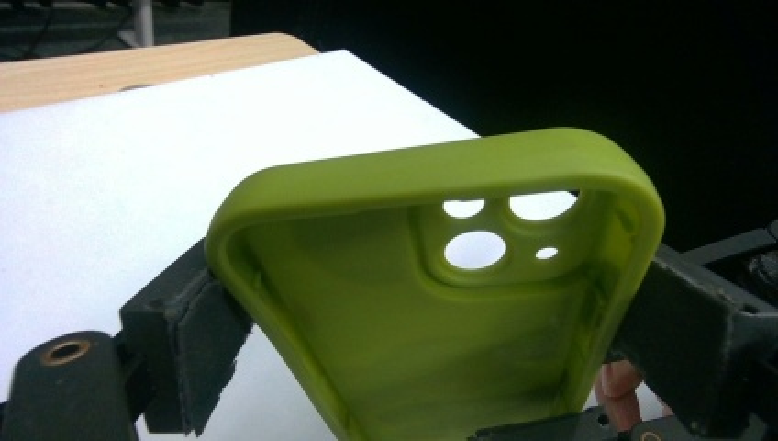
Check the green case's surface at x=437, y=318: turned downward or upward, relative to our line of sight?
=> Down
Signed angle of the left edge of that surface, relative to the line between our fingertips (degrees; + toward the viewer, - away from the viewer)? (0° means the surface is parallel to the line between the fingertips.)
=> 1
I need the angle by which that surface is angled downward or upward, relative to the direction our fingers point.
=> Down by 17 deg
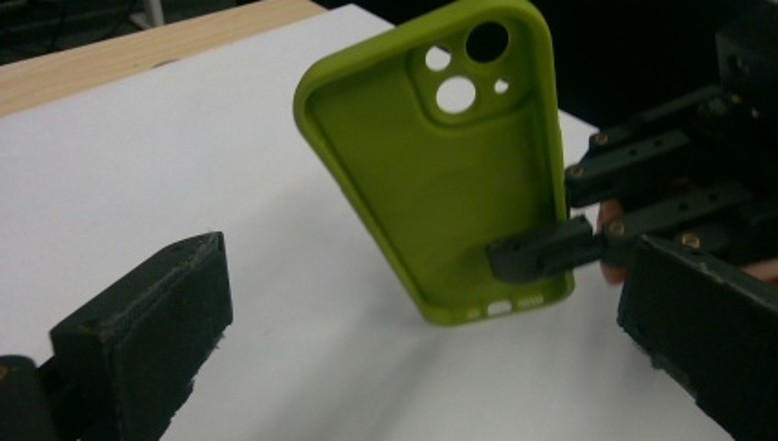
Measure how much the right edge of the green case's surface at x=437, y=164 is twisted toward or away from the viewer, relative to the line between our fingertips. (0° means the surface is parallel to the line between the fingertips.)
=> Away by 5 deg
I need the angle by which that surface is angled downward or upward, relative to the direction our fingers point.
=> Down by 25 deg
